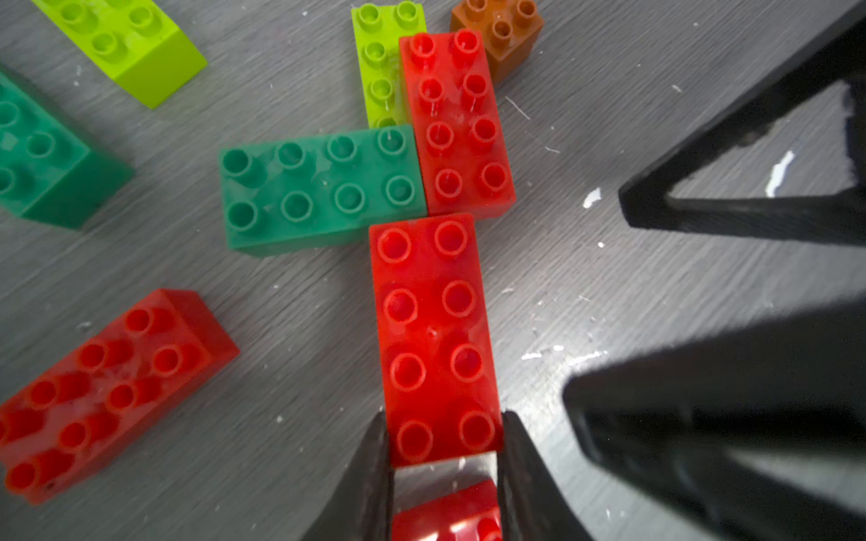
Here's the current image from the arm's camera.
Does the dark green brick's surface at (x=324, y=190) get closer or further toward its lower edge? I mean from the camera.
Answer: Closer
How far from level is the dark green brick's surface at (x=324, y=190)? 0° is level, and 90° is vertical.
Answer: 4°
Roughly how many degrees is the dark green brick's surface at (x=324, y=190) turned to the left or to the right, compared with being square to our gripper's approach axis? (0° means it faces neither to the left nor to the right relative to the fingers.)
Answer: To the right by 4°
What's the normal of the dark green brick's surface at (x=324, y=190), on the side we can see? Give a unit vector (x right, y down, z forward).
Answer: (0.03, -0.13, -0.99)
